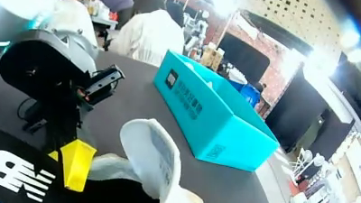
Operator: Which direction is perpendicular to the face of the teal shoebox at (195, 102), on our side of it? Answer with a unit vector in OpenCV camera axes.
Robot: (-0.76, -0.27, -0.59)
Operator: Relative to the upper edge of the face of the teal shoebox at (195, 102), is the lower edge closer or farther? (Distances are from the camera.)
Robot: closer
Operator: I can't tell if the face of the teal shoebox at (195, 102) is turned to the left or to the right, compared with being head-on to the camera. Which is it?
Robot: left
